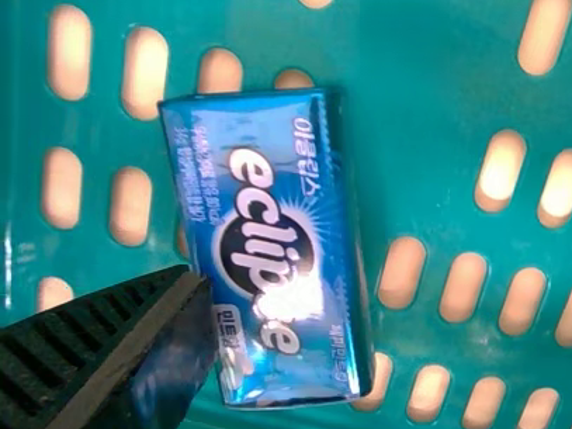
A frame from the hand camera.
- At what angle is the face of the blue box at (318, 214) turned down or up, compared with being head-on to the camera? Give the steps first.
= Normal (right, down, forward): [-0.22, 0.24, -0.95]
Result: down by 14°
